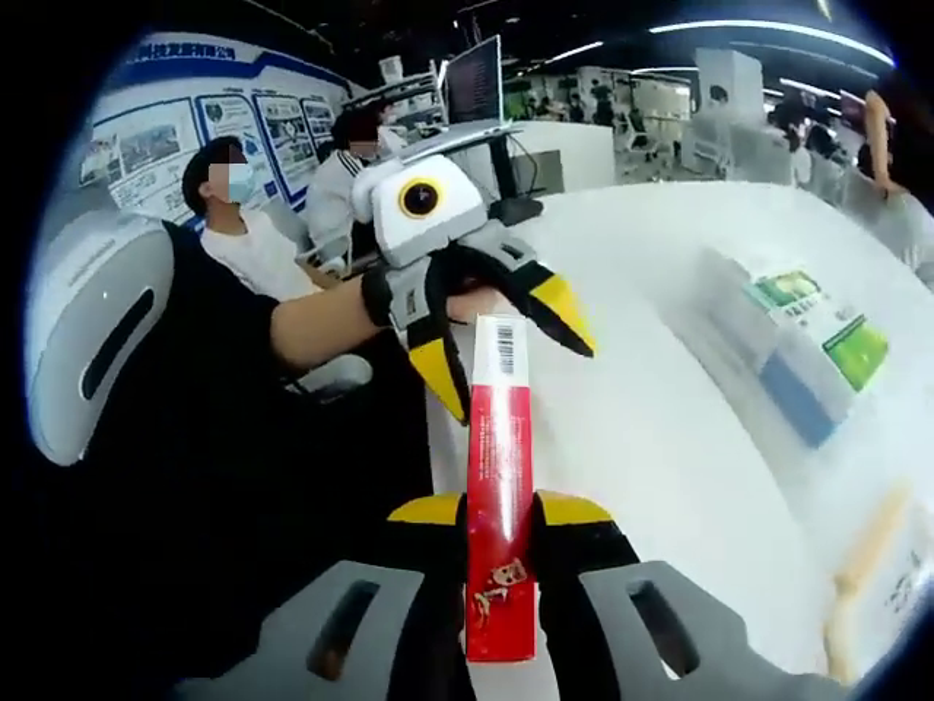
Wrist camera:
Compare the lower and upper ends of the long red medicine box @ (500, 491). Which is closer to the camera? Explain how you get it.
Ends: upper (502, 316); lower (498, 662)
Axis, lower to upper (right, down, forward): x=0.08, y=-0.79, z=0.61
Result: The lower end
